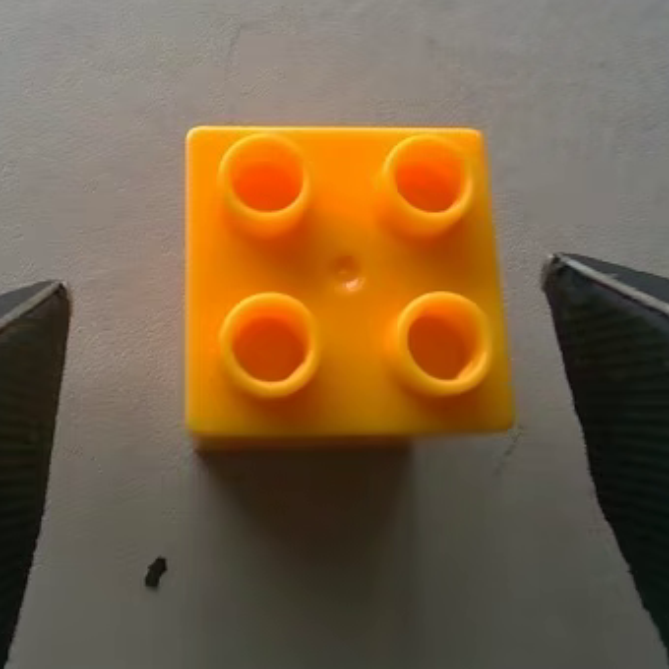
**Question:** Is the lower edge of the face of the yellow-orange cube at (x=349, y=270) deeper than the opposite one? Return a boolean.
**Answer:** false

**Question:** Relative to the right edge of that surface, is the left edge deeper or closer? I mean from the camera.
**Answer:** closer

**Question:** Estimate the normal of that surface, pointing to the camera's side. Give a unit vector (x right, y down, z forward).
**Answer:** [0.17, -0.19, -0.97]

